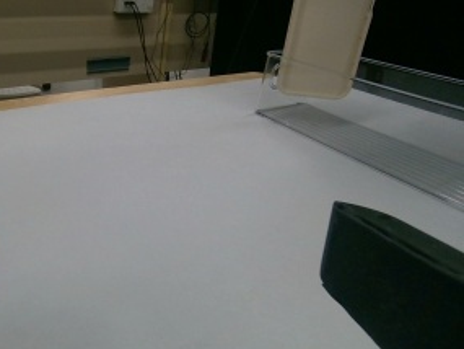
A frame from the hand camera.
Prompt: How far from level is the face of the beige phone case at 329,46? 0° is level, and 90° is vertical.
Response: 83 degrees.

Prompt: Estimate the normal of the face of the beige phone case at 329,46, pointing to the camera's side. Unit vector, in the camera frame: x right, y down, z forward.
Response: [-0.04, 0.36, -0.93]

